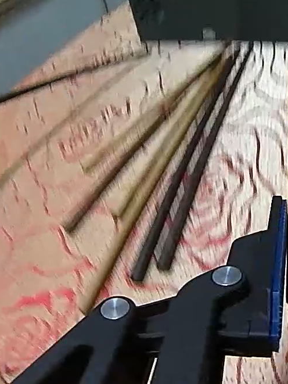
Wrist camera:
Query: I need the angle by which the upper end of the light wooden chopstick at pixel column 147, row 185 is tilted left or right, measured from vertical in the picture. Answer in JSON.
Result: {"direction": "right", "degrees": 28}
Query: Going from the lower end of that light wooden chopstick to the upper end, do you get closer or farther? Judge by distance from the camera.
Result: Farther.
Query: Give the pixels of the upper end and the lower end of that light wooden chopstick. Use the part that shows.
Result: column 220, row 60 and column 85, row 314
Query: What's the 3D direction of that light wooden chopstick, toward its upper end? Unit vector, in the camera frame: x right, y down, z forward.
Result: x=0.42, y=-0.75, z=0.51
